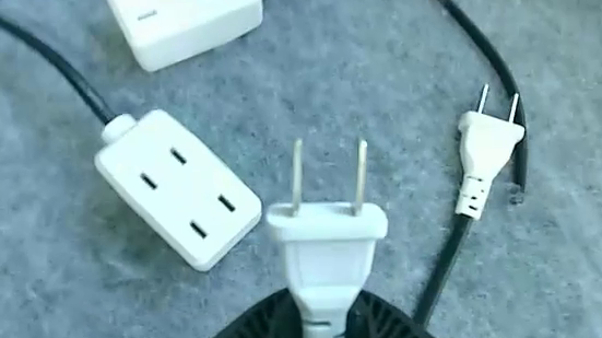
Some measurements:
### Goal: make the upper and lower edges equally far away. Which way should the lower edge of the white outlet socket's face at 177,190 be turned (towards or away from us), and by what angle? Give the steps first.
Normal (right, down, forward): [0.10, -0.30, -0.95]
Result: Turn it 15° away from us

